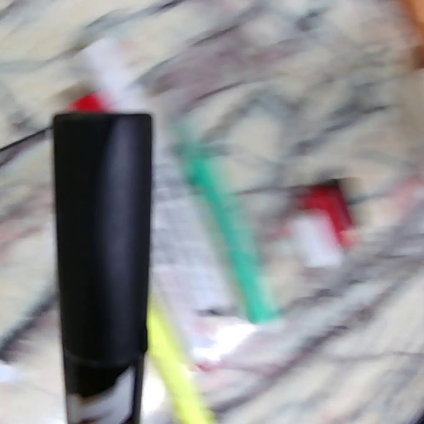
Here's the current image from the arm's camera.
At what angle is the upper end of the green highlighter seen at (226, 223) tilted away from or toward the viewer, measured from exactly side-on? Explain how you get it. Ends: upper (179, 123); lower (267, 324)
Axis, lower to upper (right, down, forward): [-0.41, -0.90, -0.17]
Result: toward by 13°
